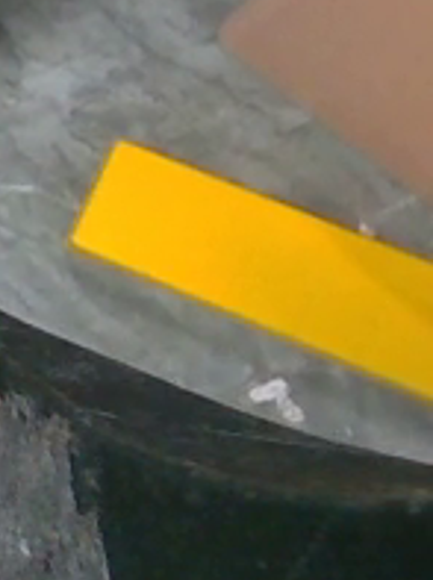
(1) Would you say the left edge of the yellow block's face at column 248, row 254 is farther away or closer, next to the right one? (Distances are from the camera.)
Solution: Closer
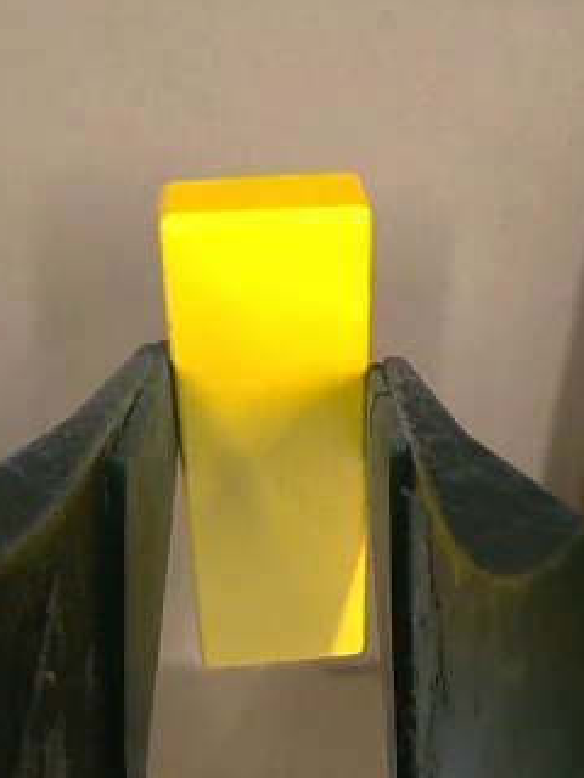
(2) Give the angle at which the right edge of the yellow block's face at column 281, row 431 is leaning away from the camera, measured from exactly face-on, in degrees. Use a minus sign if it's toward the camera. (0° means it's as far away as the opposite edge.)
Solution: 4
